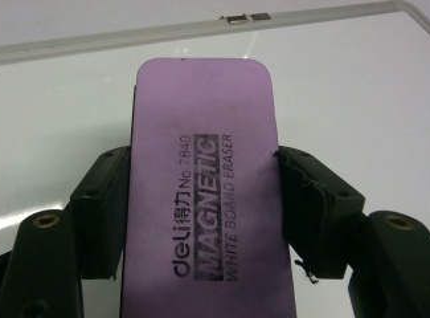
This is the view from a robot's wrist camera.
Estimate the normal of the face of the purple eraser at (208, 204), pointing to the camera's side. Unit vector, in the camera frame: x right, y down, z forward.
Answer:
[0.13, -0.33, -0.94]
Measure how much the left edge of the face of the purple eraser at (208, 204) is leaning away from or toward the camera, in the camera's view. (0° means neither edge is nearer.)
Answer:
6° toward.
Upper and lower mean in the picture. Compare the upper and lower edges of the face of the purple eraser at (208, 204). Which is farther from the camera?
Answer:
Upper.
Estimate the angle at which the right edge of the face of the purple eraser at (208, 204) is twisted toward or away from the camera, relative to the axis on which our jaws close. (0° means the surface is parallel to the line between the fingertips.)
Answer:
0°.
